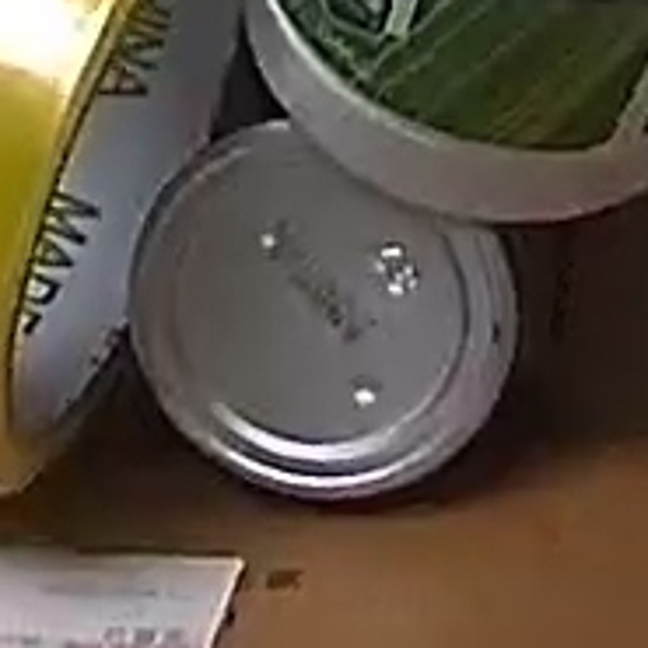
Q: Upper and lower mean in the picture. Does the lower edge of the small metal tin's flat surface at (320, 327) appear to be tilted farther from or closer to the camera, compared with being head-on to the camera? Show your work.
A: Normal (right, down, forward): x=-0.27, y=0.20, z=-0.94
Result: farther
